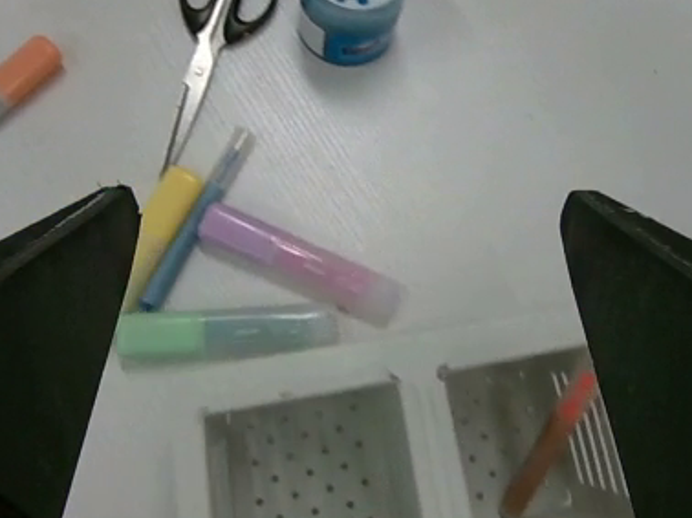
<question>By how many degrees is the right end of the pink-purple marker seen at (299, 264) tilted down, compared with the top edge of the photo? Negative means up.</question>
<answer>25</answer>
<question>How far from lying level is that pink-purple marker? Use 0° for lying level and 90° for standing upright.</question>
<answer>3 deg</answer>
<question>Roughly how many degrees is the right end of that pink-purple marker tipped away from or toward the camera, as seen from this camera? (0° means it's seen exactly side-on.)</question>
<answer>0 deg</answer>
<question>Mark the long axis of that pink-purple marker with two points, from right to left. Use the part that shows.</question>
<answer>(396, 310) and (202, 219)</answer>
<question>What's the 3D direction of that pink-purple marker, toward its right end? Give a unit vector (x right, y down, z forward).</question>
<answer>[0.91, 0.42, 0.06]</answer>
